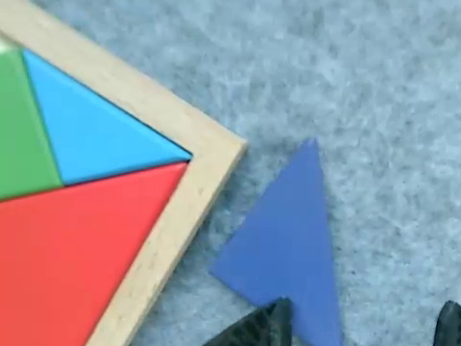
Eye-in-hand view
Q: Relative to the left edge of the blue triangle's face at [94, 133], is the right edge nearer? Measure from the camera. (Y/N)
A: Y
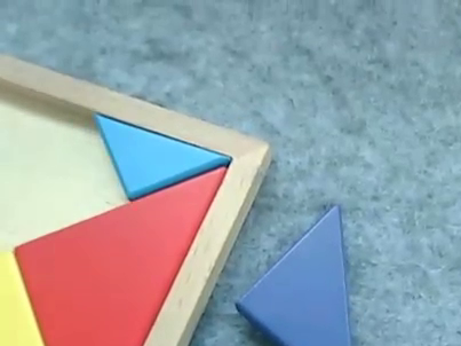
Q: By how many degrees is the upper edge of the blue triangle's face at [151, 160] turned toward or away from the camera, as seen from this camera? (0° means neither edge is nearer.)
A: 32 degrees away from the camera
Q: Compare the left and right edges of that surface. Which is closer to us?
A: the right edge
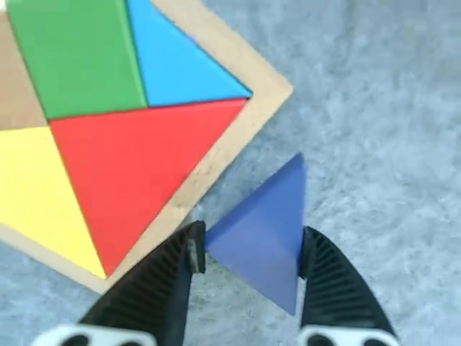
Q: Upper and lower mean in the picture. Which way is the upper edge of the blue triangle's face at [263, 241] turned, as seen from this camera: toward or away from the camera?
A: toward the camera
